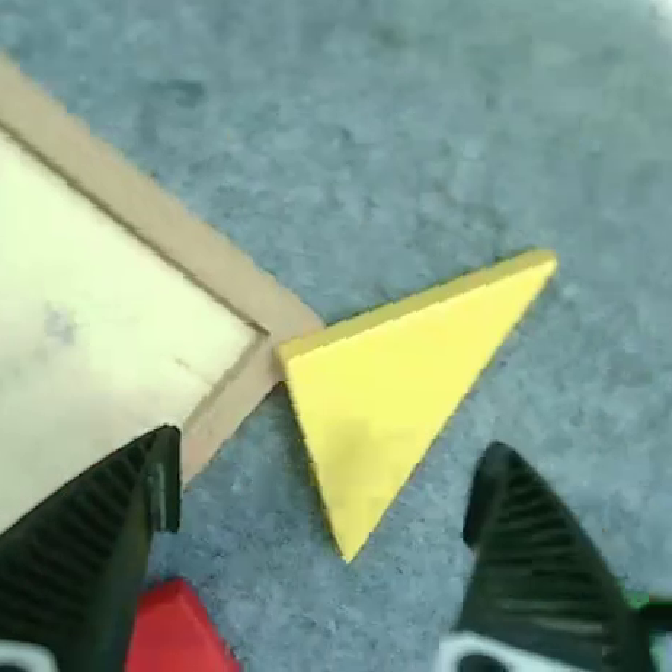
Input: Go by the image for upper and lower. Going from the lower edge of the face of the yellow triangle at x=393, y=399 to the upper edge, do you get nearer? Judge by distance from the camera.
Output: Yes.
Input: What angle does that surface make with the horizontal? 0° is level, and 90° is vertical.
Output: 0 deg.
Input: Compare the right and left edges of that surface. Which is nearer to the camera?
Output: The left edge.
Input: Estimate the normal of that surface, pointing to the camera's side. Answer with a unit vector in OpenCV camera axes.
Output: [0.18, 0.32, -0.93]
